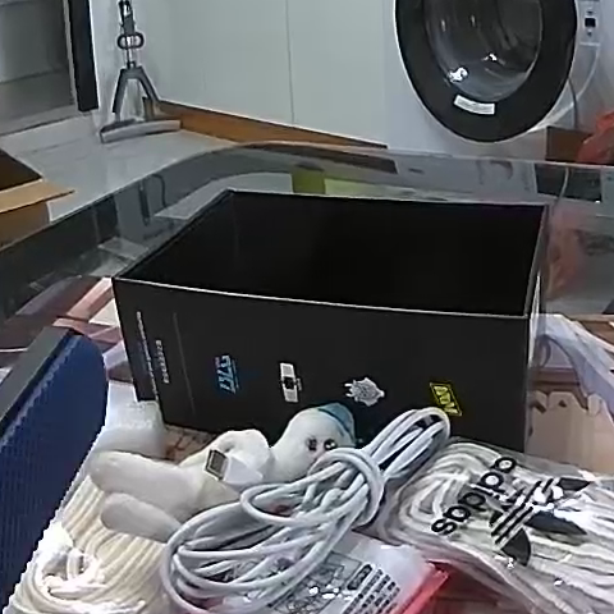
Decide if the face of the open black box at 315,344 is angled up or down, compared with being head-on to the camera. Down.
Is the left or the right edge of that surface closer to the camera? The right edge.
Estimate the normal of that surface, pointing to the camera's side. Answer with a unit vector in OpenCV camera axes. (-0.34, 0.42, -0.84)
